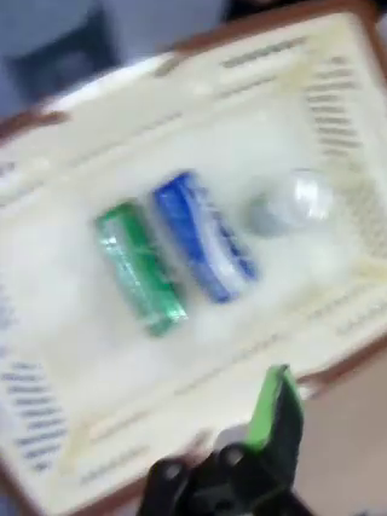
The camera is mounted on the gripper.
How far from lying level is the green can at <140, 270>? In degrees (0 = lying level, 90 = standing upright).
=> 2 deg.
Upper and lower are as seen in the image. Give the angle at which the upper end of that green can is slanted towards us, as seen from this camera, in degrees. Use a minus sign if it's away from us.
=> -1
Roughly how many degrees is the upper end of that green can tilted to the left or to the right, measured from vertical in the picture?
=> 24 deg left.
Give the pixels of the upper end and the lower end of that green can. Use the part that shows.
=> <114, 207> and <170, 331>
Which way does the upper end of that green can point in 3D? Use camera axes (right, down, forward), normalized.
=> (-0.42, -0.91, 0.00)
